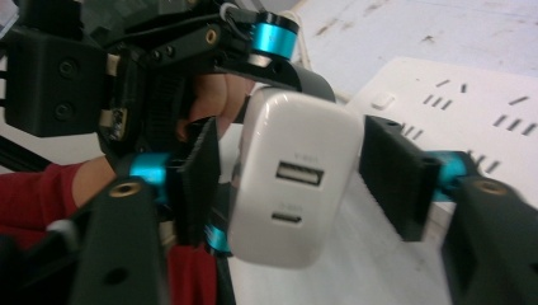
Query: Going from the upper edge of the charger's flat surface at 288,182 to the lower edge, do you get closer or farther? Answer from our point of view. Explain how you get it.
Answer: Normal (right, down, forward): (0.05, 0.27, -0.96)
Result: farther
